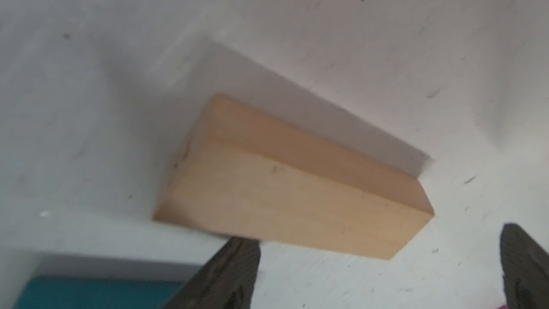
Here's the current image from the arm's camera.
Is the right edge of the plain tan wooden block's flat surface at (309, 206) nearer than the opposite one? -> no
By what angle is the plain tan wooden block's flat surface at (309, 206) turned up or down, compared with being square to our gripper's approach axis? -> 5 degrees down
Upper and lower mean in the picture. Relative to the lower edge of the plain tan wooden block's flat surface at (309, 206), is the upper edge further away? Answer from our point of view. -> no
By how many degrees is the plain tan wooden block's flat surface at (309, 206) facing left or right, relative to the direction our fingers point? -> 17 degrees right
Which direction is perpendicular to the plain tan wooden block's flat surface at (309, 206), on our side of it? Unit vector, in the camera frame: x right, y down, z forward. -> [0.09, 0.72, -0.69]
